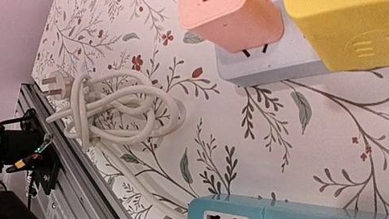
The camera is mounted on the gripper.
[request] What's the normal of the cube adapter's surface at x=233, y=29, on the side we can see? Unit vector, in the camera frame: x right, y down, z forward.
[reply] (0.04, 0.98, -0.22)
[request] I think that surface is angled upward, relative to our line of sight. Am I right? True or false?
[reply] False
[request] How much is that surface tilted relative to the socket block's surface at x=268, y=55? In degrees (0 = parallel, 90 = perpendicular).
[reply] 89 deg
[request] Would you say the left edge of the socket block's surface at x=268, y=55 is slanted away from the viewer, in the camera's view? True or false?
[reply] True
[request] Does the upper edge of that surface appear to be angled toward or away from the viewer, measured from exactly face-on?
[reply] Away
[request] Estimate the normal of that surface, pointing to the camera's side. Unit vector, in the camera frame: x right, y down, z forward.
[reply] (-0.63, -0.13, -0.76)
